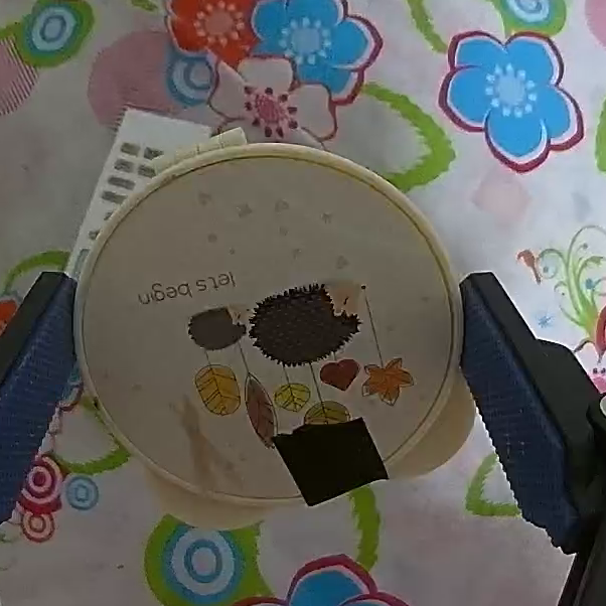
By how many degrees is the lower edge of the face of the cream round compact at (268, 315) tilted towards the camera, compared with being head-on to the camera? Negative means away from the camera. -16
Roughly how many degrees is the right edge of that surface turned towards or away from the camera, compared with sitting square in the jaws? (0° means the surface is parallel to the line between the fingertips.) 2° towards
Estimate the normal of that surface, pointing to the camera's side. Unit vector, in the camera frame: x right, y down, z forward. [0.02, 0.26, -0.96]
